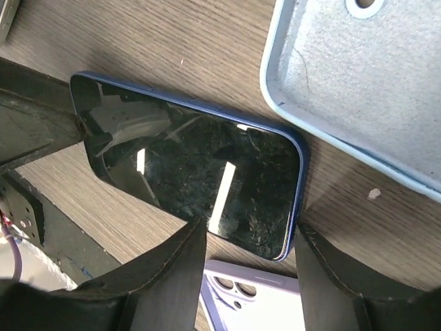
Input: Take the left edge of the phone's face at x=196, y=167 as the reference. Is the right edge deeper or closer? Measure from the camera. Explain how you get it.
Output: Normal (right, down, forward): [-0.58, 0.36, -0.73]
Result: closer
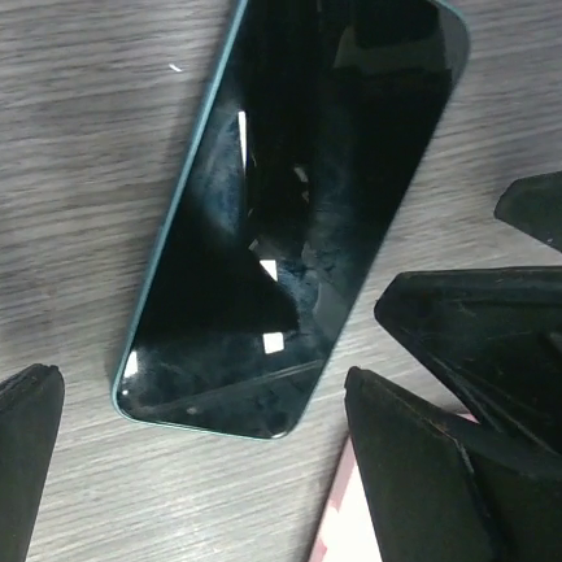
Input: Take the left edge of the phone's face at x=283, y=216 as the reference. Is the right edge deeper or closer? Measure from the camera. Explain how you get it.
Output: Normal (right, down, forward): [0.35, 0.34, -0.87]
Result: deeper
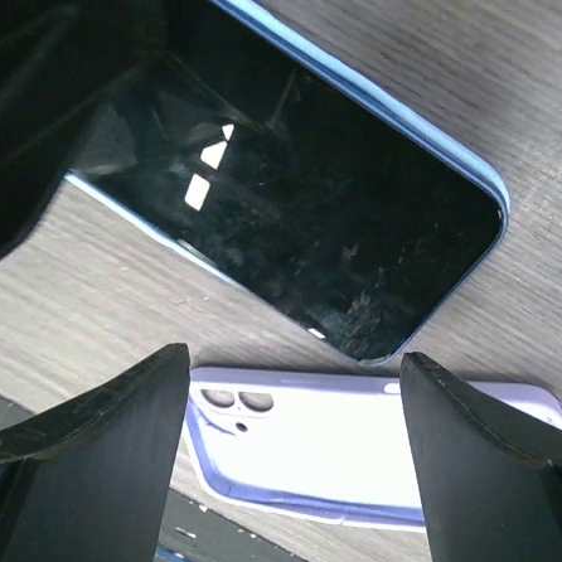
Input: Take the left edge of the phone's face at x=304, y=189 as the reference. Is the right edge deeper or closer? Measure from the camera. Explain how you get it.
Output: Normal (right, down, forward): [-0.29, 0.47, -0.83]
Result: closer
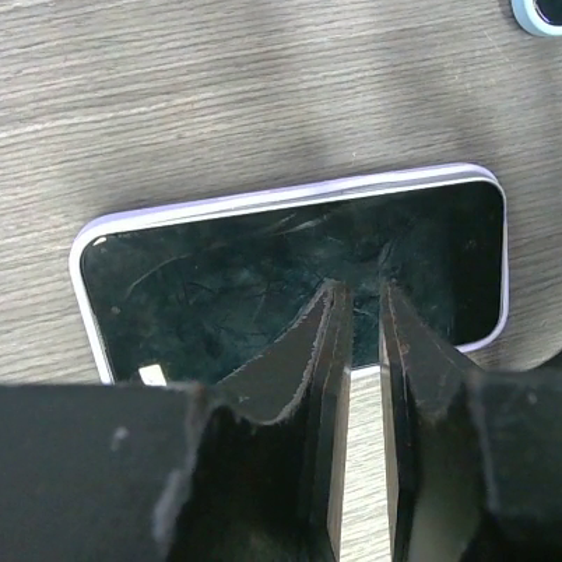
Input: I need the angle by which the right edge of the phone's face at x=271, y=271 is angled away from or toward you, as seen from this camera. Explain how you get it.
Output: Normal (right, down, forward): [0.09, 0.33, -0.94]
Result: away by 5°
